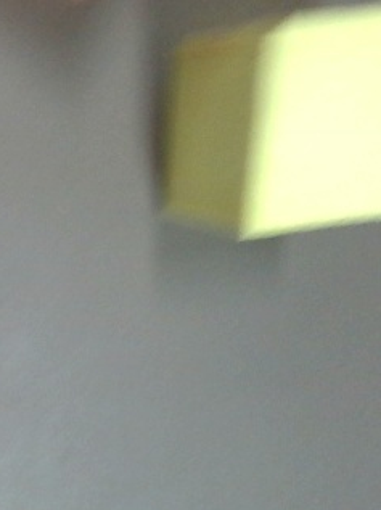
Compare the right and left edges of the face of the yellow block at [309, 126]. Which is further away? right
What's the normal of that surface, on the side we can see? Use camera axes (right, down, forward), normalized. [0.51, 0.22, -0.83]
